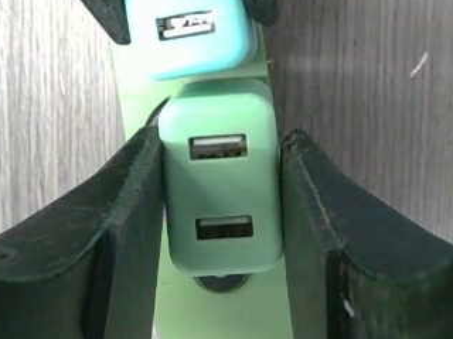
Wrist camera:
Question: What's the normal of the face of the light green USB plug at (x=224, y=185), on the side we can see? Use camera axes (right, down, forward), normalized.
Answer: x=-0.06, y=0.20, z=-0.98

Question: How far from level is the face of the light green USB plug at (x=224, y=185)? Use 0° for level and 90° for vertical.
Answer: 4 degrees

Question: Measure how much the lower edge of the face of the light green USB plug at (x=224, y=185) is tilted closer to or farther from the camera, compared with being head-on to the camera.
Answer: 13 degrees farther

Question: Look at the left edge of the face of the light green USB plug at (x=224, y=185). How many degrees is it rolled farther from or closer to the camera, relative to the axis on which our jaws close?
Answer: 3 degrees farther

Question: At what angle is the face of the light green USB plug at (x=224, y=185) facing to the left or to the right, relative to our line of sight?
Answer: 4 degrees left

